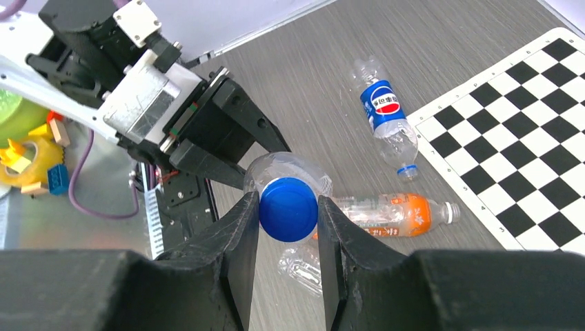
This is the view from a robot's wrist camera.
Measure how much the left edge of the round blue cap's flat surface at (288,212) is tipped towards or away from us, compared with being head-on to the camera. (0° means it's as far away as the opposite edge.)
Towards by 2°.

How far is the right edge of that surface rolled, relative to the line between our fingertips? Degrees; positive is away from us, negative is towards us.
3

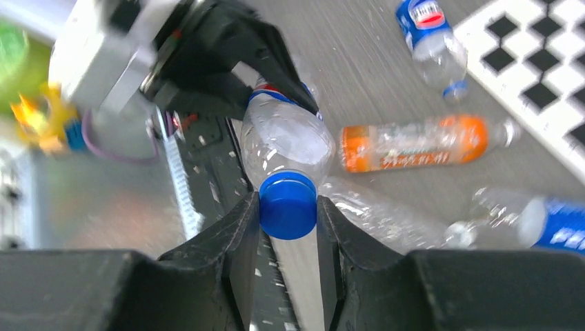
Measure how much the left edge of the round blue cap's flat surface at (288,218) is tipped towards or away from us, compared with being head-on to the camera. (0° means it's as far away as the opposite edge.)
Towards by 3°.

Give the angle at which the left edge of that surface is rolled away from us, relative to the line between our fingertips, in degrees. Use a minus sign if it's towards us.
-4

